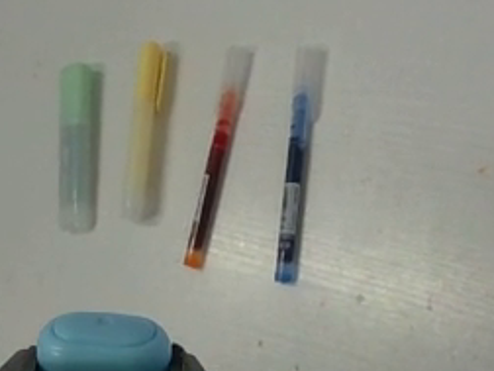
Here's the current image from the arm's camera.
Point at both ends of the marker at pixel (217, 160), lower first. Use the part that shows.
(192, 267) and (242, 47)
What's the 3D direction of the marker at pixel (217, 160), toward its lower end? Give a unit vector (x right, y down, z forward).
x=-0.21, y=0.96, z=-0.19
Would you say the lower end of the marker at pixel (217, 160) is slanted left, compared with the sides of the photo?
Yes.
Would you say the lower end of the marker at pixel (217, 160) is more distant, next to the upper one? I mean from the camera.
No.
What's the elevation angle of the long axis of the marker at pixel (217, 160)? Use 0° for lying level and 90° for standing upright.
1°.
